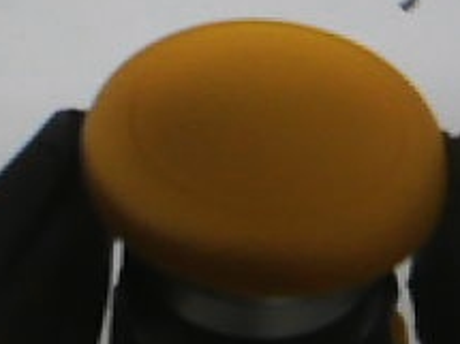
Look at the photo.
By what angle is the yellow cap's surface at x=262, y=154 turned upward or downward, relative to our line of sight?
Up by 46 deg
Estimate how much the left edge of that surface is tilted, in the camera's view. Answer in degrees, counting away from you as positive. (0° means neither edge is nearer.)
-8
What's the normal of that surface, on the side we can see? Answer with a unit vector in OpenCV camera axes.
x=0.08, y=-0.71, z=-0.70
